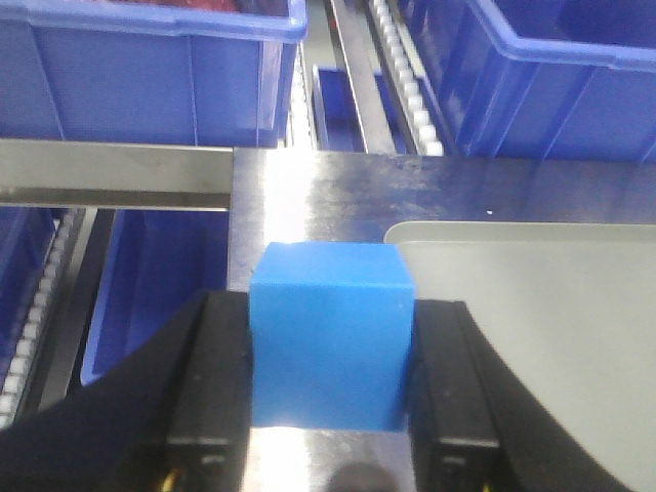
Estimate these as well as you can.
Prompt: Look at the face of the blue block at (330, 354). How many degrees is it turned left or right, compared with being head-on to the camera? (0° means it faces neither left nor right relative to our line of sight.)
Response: 1 deg right

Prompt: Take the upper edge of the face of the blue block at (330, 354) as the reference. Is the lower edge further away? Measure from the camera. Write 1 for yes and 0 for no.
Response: 1

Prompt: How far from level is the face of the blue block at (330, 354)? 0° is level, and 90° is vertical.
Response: 74 deg

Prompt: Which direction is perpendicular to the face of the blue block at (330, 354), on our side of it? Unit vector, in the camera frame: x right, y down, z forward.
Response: x=0.01, y=0.44, z=-0.90

